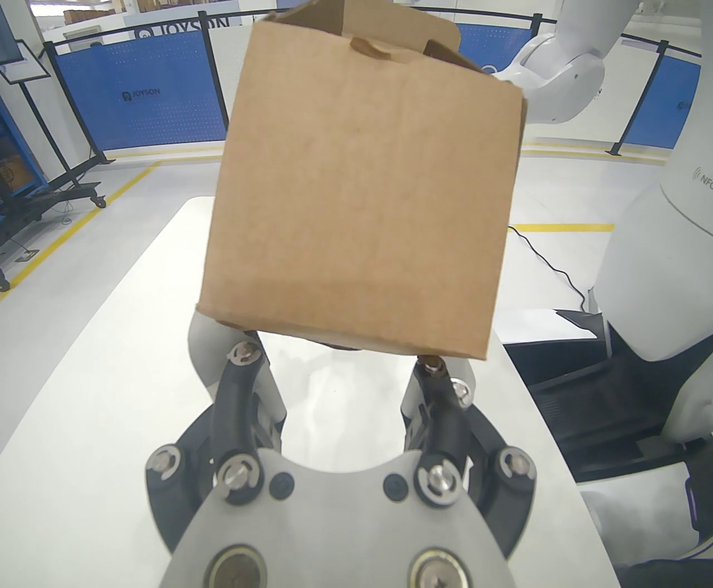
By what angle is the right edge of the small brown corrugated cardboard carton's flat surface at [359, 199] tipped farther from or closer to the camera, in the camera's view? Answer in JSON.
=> {"direction": "farther", "degrees": 8}
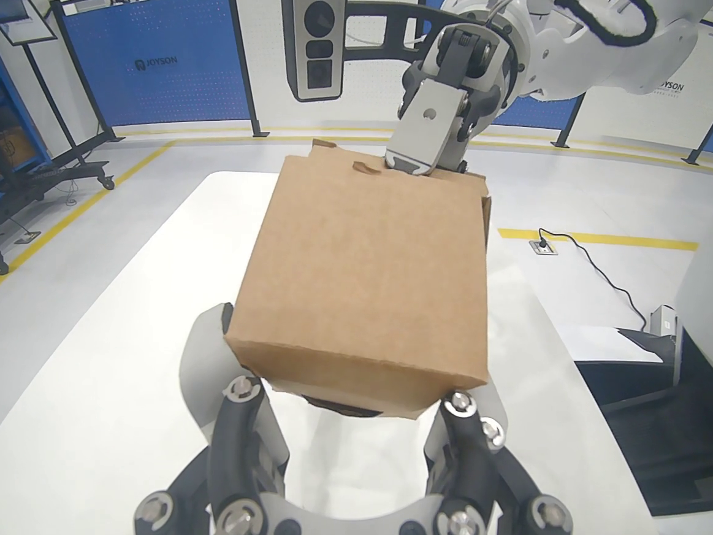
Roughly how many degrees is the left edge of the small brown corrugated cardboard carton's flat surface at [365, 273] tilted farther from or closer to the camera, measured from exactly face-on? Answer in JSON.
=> {"direction": "closer", "degrees": 6}
